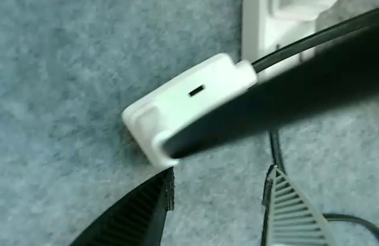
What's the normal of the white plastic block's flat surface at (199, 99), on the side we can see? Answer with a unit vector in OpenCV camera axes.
(0.28, -0.01, -0.96)
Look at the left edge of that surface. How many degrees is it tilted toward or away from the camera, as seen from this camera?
Toward by 18 degrees.
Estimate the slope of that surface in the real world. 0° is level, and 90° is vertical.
2 degrees.
